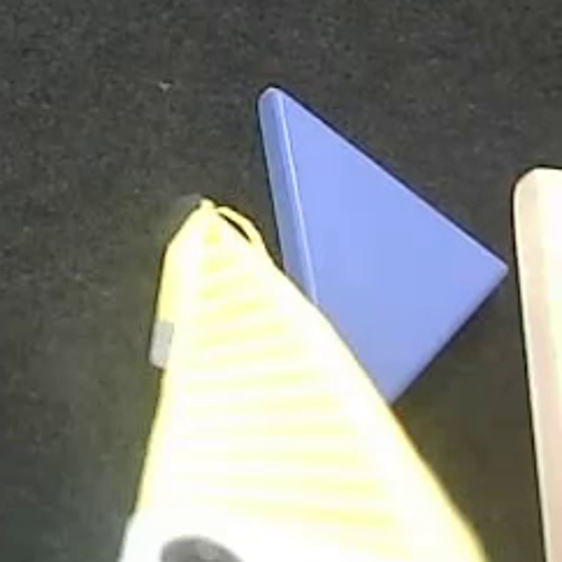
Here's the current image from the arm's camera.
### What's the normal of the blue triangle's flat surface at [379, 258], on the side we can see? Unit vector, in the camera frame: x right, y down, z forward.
[0.31, -0.37, -0.87]

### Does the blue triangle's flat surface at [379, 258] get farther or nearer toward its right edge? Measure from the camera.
farther

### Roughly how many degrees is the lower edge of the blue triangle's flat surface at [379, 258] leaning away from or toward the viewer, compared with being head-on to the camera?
toward the viewer by 25 degrees

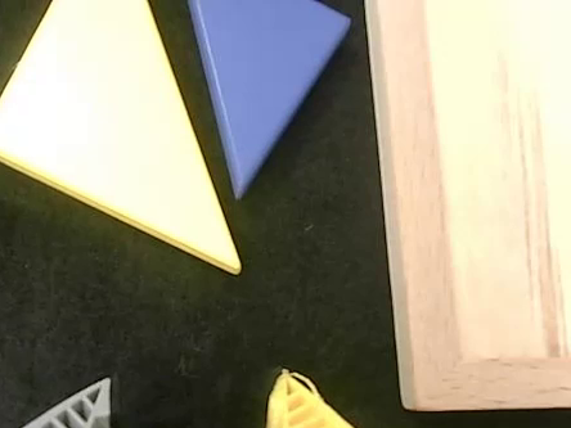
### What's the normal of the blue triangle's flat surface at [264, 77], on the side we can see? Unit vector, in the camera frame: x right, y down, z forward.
[0.13, -0.29, -0.95]

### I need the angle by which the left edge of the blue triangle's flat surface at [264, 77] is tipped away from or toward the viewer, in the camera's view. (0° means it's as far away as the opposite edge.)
toward the viewer by 5 degrees

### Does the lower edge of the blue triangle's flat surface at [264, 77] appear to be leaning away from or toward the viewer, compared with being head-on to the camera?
toward the viewer

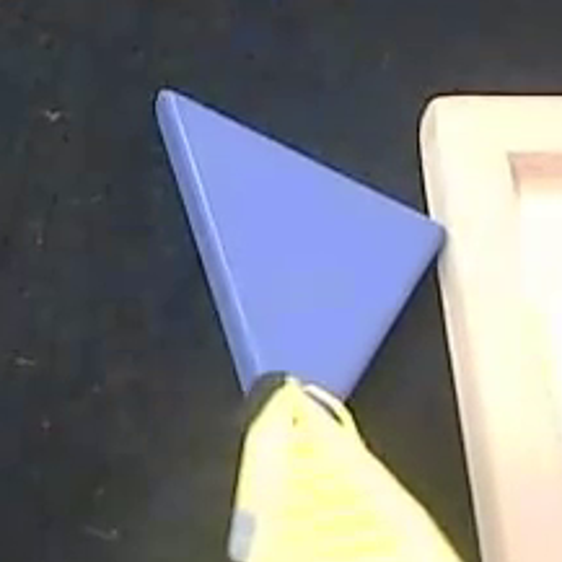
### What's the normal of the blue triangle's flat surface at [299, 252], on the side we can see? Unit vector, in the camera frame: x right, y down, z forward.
[0.17, -0.45, -0.88]

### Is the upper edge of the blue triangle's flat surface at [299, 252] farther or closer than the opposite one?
farther

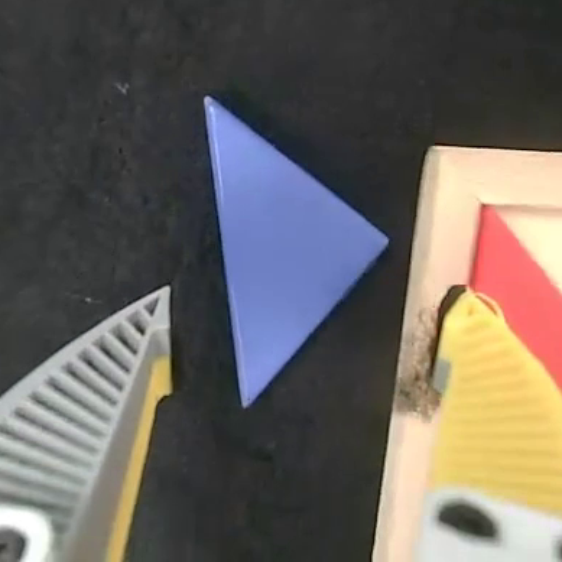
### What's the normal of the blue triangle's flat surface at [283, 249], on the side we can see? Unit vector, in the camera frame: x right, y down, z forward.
[0.08, 0.34, -0.94]

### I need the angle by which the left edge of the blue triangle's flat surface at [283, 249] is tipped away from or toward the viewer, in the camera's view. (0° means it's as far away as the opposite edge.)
toward the viewer by 5 degrees

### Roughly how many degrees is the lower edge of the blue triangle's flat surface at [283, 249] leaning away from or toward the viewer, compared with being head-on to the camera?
away from the viewer by 17 degrees

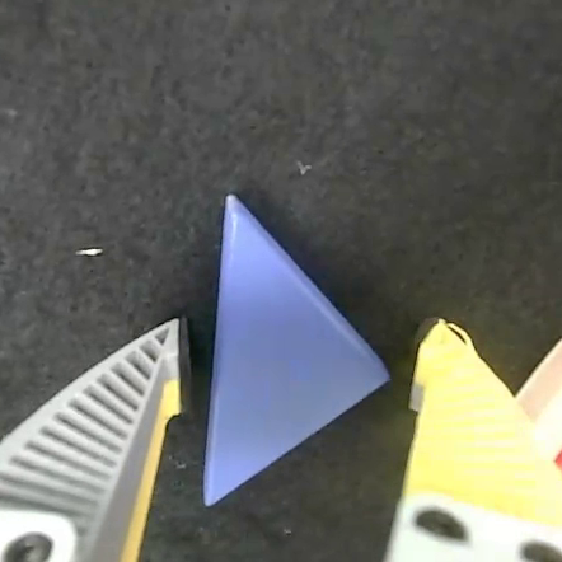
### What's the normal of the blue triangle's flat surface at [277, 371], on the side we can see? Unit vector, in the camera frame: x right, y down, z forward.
[0.10, 0.39, -0.91]

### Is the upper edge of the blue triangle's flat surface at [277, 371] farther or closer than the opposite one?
closer

